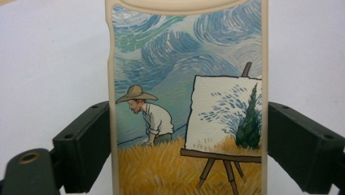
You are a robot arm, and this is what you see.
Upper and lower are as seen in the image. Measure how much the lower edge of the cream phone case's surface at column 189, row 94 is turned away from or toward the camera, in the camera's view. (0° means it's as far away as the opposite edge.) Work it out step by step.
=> Normal (right, down, forward): (-0.04, 0.02, -1.00)
Result: 0°
